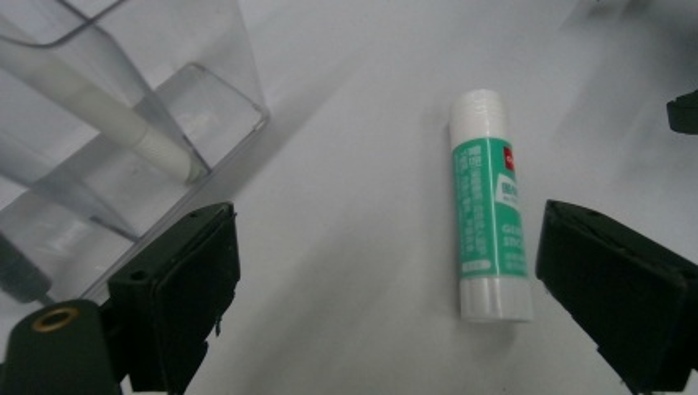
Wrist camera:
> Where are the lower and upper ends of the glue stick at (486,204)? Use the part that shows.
(500,322) and (472,90)
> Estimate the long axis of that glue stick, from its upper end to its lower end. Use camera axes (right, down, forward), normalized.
[-0.03, 0.93, -0.37]
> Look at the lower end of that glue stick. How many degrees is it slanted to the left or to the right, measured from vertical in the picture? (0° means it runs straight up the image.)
7 degrees right
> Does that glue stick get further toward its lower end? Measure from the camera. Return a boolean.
false
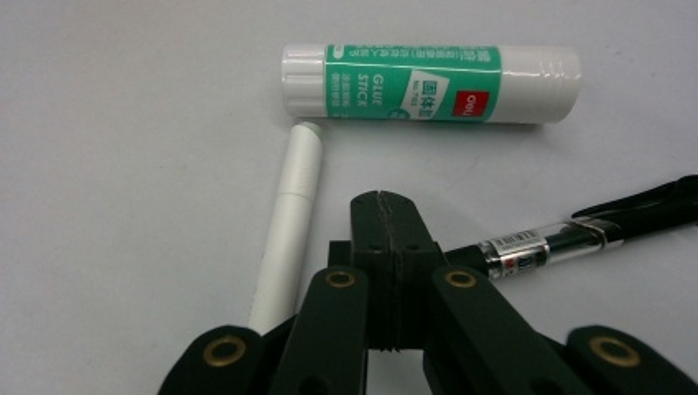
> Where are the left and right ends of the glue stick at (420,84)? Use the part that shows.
(282,80) and (578,88)
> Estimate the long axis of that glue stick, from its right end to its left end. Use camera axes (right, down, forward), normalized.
[-1.00, -0.04, 0.05]
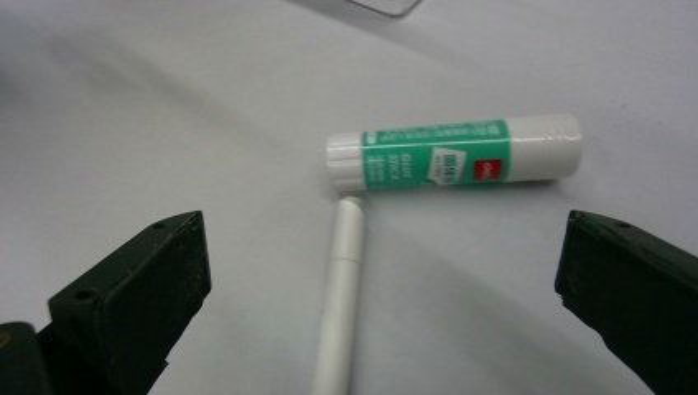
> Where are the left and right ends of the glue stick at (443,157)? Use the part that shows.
(328,167) and (580,144)
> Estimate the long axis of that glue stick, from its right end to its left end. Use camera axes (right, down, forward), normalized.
[-0.98, 0.08, 0.16]
